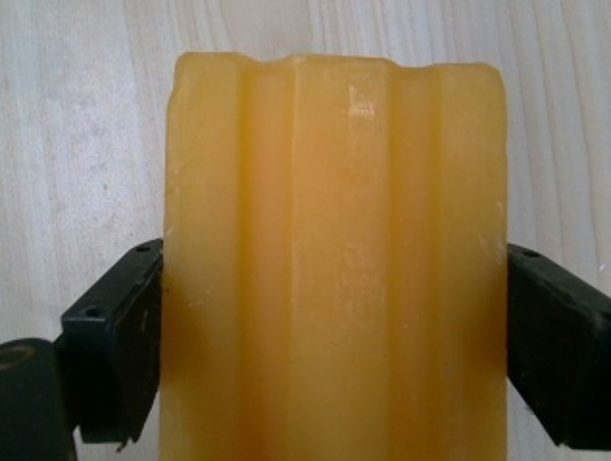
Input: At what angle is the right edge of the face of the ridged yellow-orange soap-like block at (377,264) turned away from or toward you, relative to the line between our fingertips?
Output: away from me by 4°
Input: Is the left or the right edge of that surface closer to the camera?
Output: the left edge
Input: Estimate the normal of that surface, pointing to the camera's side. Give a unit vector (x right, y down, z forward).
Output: [0.13, -0.03, -0.99]
